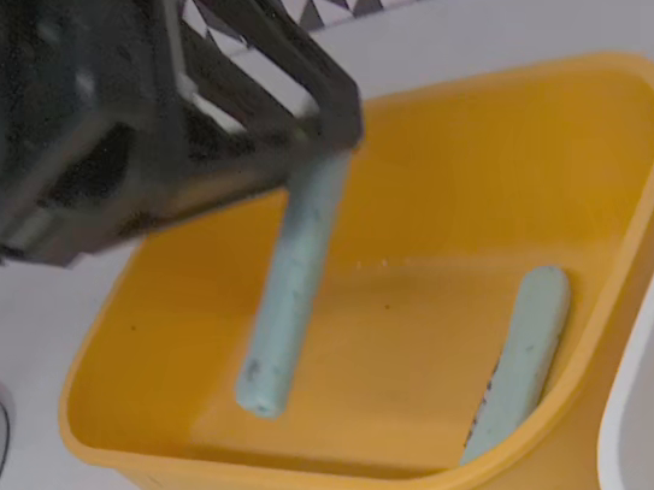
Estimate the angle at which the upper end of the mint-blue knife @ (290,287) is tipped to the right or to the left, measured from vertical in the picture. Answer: To the right by 15°
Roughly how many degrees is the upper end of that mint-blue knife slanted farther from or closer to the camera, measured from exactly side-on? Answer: Farther from the camera by 2°
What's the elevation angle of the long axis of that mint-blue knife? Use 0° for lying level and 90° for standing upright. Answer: 29°
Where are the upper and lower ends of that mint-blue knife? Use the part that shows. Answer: (330,143) and (255,415)
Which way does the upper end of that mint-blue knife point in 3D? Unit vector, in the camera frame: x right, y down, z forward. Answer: (0.33, -0.94, 0.09)
